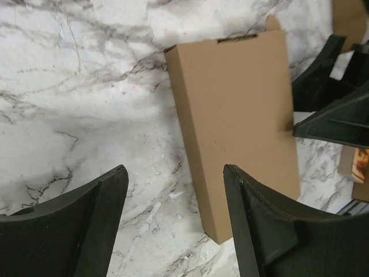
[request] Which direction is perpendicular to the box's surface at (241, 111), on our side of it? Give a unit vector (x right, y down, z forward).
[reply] (0.45, 0.12, -0.89)
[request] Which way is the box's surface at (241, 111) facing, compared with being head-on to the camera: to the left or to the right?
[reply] Right
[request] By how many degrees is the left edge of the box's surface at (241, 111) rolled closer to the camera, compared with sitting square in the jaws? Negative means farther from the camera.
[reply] 27
